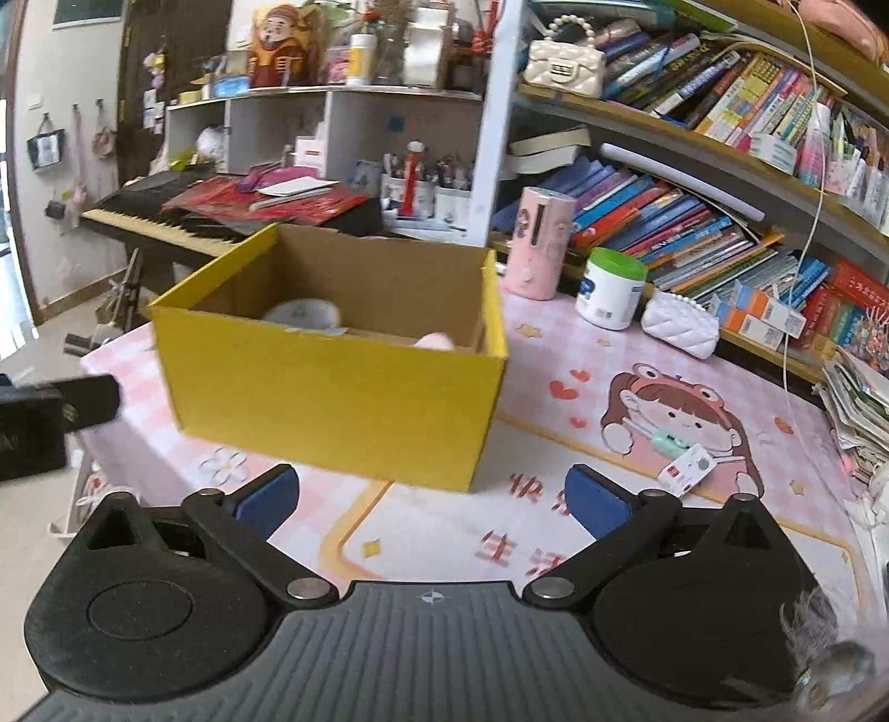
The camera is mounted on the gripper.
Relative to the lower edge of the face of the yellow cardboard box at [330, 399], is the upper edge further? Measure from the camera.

Nope.

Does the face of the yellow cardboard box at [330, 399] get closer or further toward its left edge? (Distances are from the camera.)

Further.

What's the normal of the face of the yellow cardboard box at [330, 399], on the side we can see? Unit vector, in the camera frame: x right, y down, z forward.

[-0.08, 0.54, -0.84]

